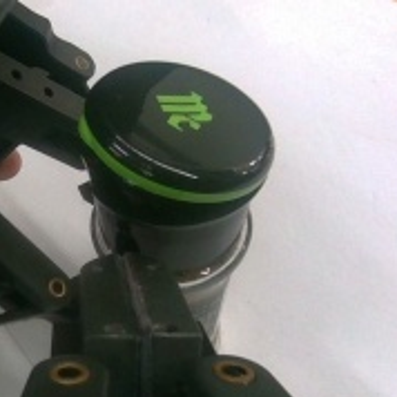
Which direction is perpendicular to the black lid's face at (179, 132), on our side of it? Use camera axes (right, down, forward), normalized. (0.24, -0.65, -0.72)
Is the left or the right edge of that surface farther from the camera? right
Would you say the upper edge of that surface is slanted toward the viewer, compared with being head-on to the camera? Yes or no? no
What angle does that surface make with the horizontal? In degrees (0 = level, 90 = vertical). 9°
